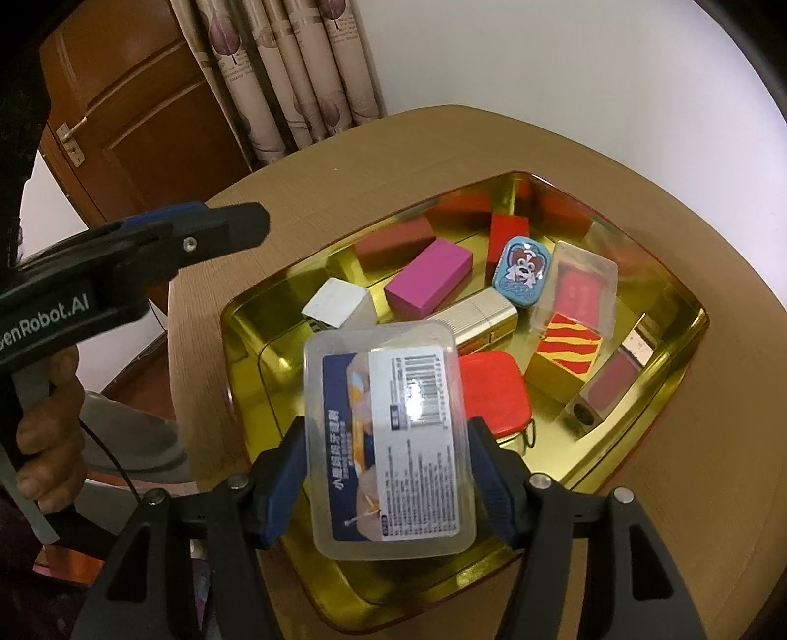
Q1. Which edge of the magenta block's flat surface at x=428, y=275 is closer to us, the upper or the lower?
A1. lower

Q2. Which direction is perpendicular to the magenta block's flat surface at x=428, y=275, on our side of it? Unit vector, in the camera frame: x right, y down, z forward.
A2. [-0.16, -0.52, -0.84]

